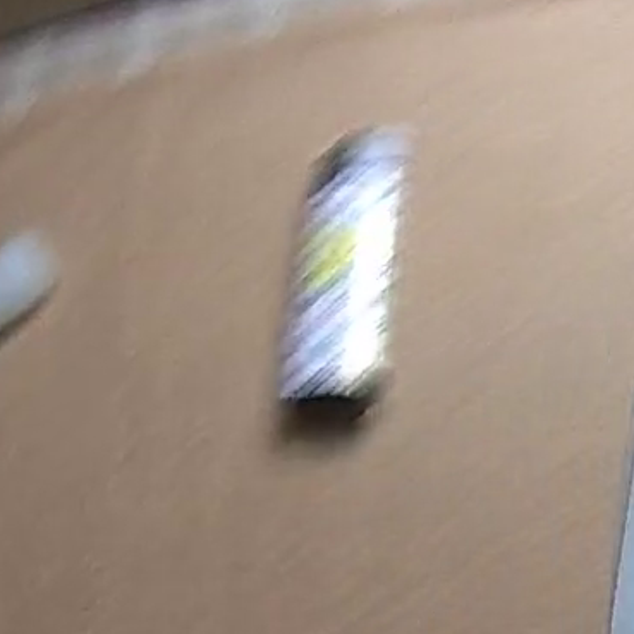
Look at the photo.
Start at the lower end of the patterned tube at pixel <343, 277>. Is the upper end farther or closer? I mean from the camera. Farther.
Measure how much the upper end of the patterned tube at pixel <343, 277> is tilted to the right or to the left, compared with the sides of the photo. To the right by 9 degrees.
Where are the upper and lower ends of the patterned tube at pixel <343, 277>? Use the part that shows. <370, 127> and <323, 429>
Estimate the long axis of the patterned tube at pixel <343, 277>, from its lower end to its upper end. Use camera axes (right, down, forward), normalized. [0.12, -0.78, 0.62]
